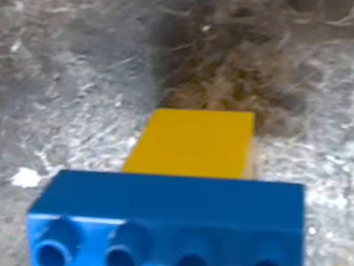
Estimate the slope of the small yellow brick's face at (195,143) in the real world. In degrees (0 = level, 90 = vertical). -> 88 degrees.
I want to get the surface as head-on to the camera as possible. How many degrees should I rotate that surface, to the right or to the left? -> 0 degrees.
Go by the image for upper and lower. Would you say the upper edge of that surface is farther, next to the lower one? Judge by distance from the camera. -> Yep.
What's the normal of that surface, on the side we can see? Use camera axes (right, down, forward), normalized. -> x=-0.01, y=-0.89, z=-0.46
